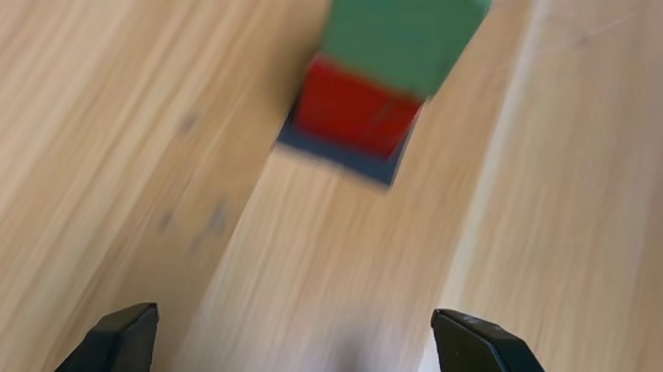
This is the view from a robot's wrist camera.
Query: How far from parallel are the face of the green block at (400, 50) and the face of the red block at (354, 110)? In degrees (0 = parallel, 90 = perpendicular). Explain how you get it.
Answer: Normal (right, down, forward): [-0.26, 0.77, -0.58]
Other normal: [-0.27, 0.81, -0.52]
Result: 4°.
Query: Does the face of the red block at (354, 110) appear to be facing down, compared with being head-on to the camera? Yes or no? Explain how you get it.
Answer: Normal (right, down, forward): [-0.27, 0.81, -0.52]
Result: Yes.
